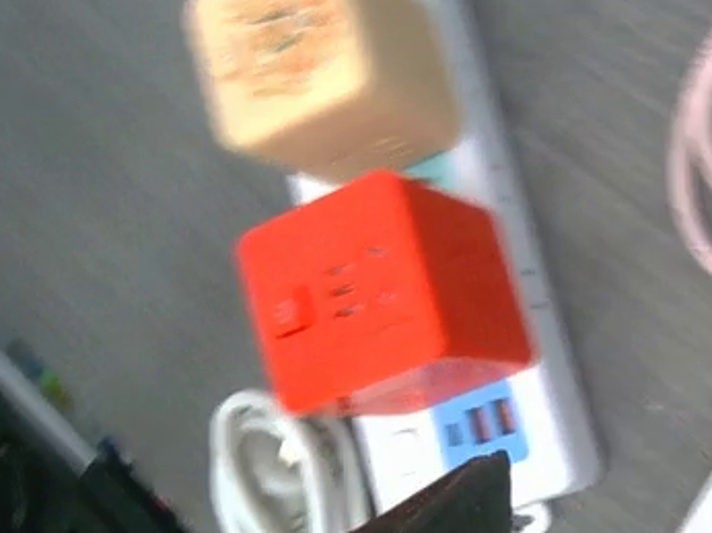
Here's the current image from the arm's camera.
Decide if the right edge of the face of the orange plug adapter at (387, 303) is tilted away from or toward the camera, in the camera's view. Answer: toward
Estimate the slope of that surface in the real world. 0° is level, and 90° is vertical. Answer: 2 degrees
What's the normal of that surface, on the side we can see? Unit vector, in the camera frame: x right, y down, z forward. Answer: [-0.60, -0.13, -0.79]
